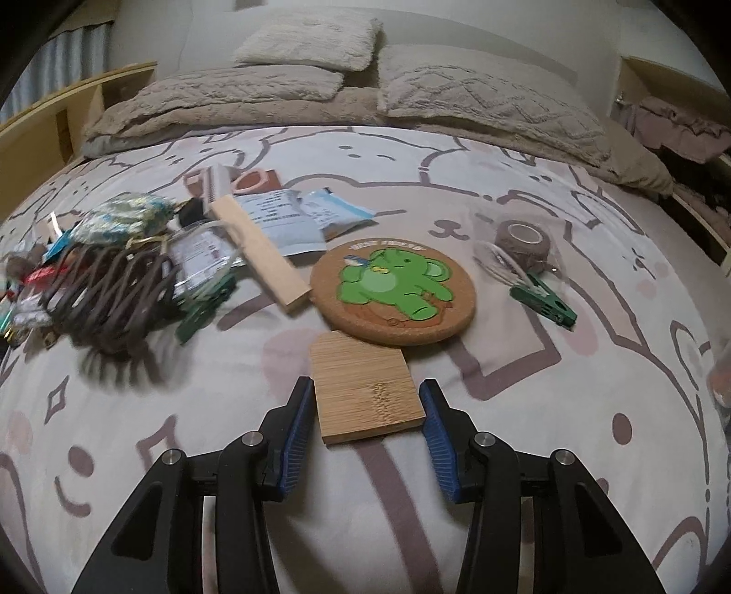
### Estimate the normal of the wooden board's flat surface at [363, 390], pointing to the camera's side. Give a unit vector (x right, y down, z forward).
(0.01, -0.76, -0.66)

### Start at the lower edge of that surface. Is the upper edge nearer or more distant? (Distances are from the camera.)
More distant

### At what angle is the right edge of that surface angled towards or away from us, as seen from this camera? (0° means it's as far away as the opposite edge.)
0°

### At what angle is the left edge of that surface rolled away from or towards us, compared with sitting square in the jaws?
0°

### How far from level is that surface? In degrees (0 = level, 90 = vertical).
5°

